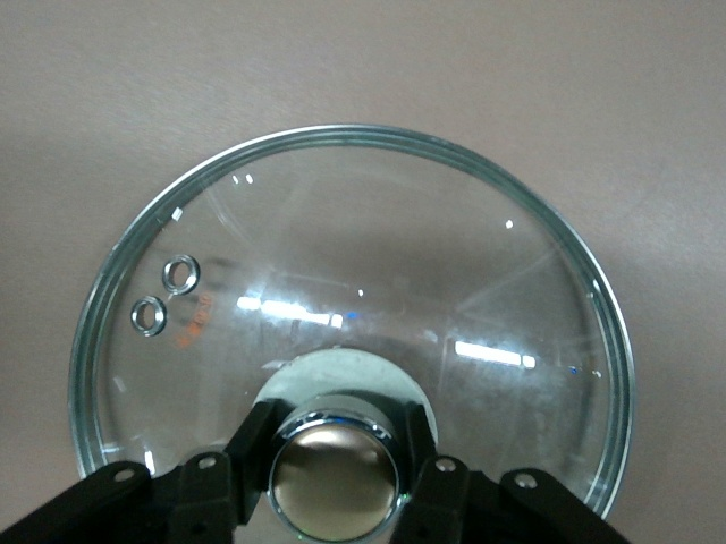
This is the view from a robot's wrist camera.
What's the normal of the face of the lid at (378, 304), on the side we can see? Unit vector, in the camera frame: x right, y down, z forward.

[-0.04, 0.08, -1.00]

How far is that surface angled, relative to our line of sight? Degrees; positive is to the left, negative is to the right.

0

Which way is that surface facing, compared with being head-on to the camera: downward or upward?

downward

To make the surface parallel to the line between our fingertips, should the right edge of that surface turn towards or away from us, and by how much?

turn it 2 degrees away from us

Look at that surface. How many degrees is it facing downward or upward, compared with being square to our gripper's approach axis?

0 degrees

